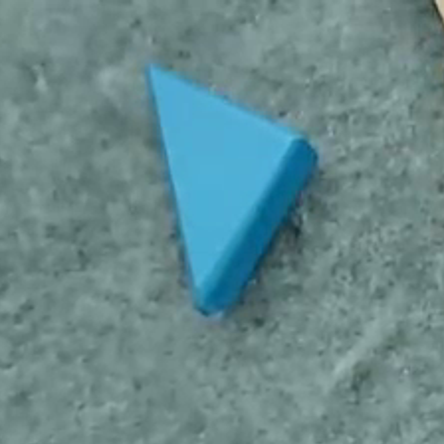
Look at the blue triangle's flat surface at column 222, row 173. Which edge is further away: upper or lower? Upper
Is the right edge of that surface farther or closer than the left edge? Closer
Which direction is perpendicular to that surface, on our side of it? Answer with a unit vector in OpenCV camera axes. [-0.47, -0.38, -0.79]
